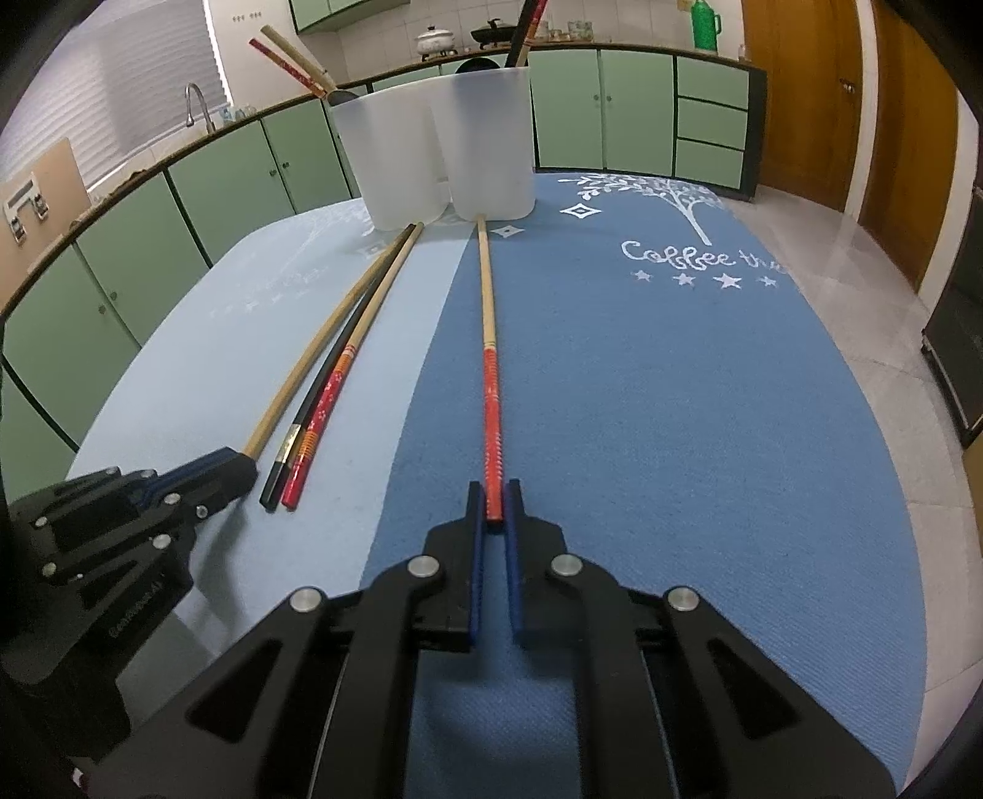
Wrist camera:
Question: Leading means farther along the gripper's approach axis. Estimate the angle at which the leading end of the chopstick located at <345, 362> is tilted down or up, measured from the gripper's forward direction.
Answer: Up by 36 degrees.

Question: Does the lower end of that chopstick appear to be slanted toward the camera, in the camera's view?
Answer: Yes.

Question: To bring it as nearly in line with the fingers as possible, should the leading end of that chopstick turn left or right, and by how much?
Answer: Turn it left by 7 degrees.

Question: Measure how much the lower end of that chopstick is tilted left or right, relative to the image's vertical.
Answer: Left by 26 degrees.

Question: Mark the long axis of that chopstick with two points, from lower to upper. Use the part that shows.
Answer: <284, 508> and <422, 224>

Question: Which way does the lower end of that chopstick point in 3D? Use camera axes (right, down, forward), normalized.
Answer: [-0.11, 0.77, -0.63]

